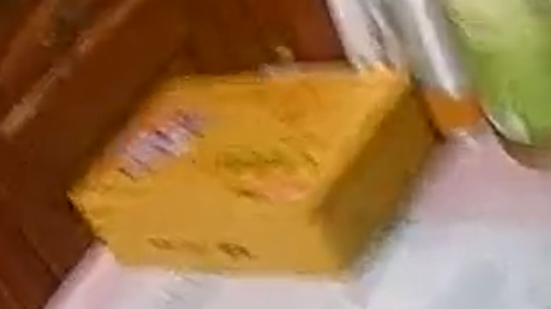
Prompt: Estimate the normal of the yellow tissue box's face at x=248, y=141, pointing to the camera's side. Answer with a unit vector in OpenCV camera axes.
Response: [-0.44, -0.75, -0.49]

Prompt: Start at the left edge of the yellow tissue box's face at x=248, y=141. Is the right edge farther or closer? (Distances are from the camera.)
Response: Closer.

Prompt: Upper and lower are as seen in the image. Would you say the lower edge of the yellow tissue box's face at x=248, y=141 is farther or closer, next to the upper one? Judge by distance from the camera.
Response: Closer.

